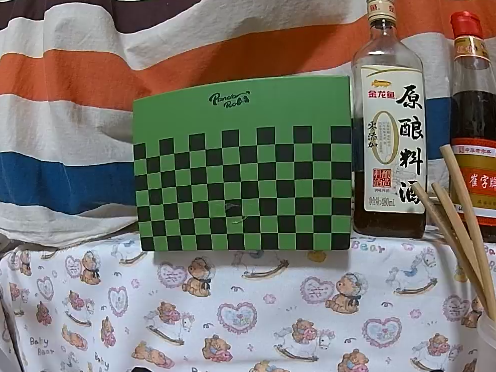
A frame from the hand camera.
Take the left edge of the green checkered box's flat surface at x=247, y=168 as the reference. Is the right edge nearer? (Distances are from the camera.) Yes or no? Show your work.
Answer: Normal (right, down, forward): [-0.22, 0.06, -0.97]
Result: yes
